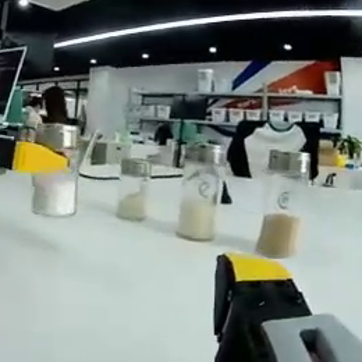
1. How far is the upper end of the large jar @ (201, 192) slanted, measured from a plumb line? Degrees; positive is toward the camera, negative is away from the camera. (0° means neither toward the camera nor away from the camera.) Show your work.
Ends: upper (206, 143); lower (194, 240)
Axis, lower to upper (right, down, forward): [0.10, -0.99, -0.12]
Up: [0.12, -0.98, -0.13]
Result: 0
